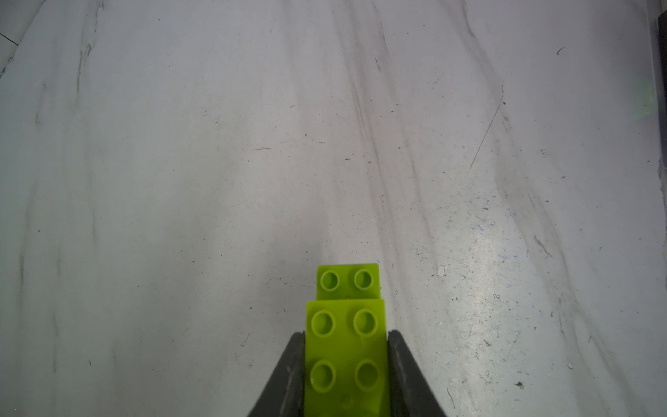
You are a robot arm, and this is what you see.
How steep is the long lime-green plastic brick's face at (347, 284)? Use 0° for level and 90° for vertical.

5 degrees

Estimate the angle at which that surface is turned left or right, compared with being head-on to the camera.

left by 1 degree

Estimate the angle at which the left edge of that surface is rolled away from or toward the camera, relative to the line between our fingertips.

away from the camera by 2 degrees

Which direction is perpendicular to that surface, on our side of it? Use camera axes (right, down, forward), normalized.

[-0.08, -0.28, -0.96]

